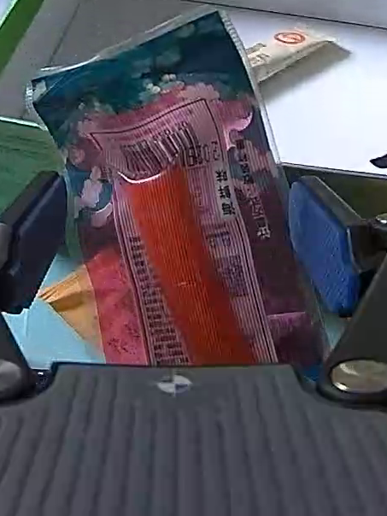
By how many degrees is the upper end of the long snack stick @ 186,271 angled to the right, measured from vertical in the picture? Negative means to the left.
-20
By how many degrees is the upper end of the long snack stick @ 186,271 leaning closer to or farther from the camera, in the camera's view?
9° closer to the camera.
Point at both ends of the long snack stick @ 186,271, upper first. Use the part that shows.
150,166 and 224,374
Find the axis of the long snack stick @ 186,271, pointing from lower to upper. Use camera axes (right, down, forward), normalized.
x=-0.33, y=-0.93, z=-0.14
